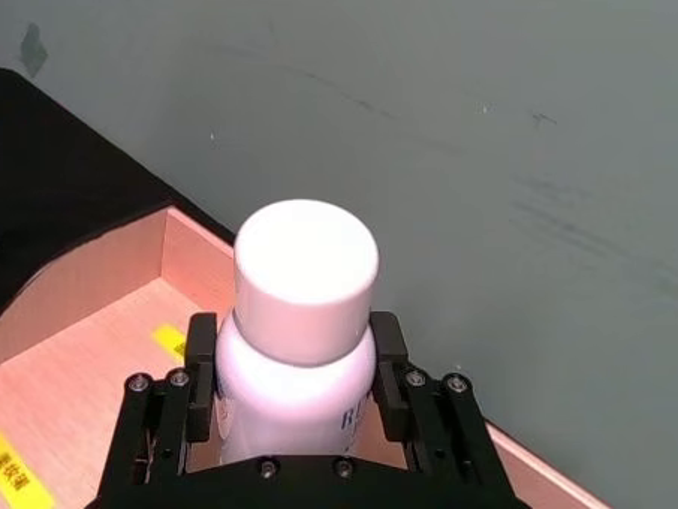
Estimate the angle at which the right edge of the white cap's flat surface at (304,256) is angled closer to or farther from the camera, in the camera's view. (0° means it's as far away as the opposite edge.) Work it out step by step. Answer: Normal (right, down, forward): x=0.10, y=-0.69, z=-0.72
Result: 5 deg farther from the camera.
